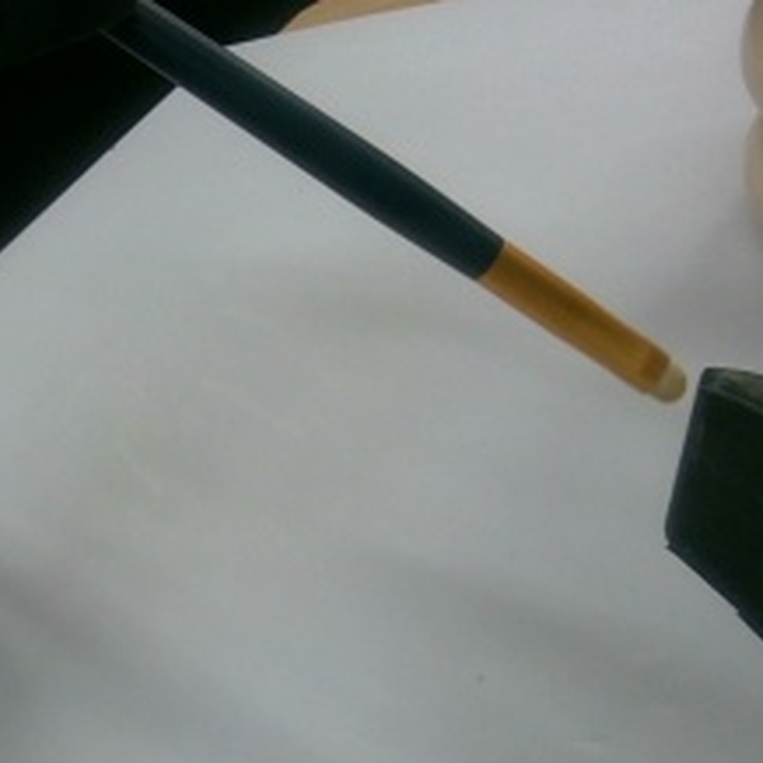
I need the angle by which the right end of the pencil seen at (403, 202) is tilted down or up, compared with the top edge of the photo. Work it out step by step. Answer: Ends: right (685, 391); left (121, 16)
Result: down by 34 degrees
